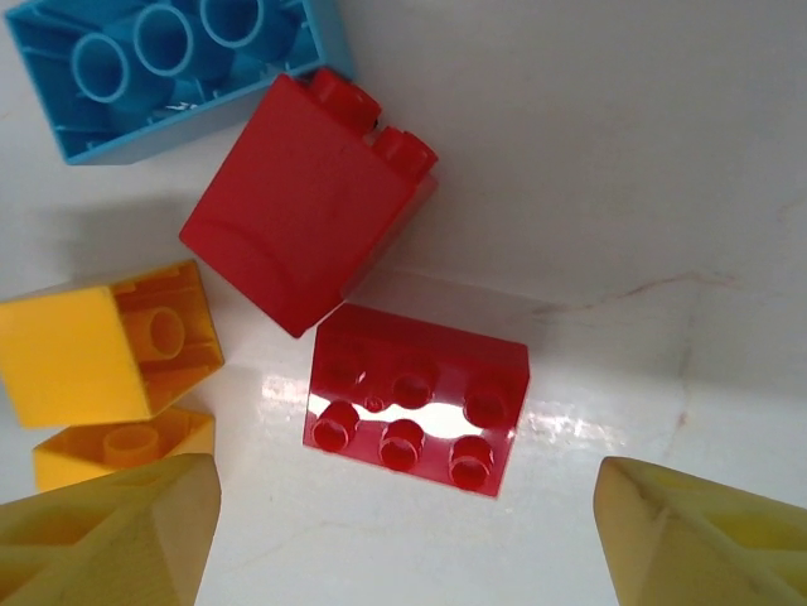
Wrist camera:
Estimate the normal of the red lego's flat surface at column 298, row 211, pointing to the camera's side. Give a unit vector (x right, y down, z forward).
x=-0.19, y=0.26, z=-0.95

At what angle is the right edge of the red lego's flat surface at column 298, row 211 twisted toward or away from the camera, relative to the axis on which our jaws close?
Toward by 11 deg.

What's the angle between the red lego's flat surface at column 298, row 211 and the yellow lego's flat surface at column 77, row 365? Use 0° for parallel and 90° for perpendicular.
1 deg.

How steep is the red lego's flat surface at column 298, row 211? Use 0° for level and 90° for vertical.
1 deg.

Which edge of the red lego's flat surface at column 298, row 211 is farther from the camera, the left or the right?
Left.

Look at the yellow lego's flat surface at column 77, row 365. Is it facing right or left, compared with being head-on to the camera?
Left.

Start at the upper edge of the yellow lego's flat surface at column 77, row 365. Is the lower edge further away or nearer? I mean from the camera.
Further away.

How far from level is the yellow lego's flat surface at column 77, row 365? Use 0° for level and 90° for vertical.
1 deg.

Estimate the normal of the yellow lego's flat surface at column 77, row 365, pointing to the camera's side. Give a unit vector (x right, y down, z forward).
x=-0.21, y=0.26, z=-0.94

